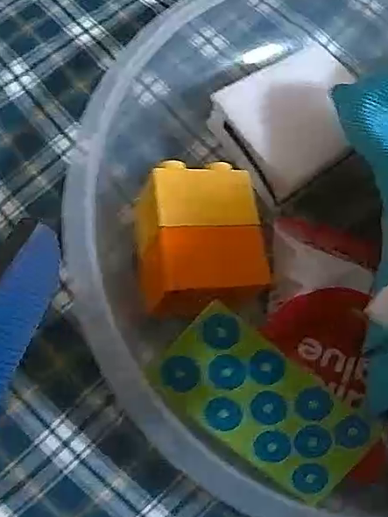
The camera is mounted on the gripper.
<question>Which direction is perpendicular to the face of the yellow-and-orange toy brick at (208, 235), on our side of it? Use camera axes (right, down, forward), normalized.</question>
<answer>(0.27, -0.30, -0.92)</answer>
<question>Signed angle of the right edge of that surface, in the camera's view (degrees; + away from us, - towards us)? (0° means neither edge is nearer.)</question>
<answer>18</answer>
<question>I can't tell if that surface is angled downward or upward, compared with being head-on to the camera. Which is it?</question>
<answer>up</answer>
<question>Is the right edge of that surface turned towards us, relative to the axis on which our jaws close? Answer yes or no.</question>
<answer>no</answer>
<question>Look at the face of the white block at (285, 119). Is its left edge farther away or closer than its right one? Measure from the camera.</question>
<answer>closer</answer>
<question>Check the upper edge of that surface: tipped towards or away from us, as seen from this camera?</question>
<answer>away</answer>
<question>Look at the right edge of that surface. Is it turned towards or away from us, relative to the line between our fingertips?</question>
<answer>away</answer>
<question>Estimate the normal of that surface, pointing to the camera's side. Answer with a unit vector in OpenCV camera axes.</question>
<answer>(0.08, -0.29, -0.95)</answer>
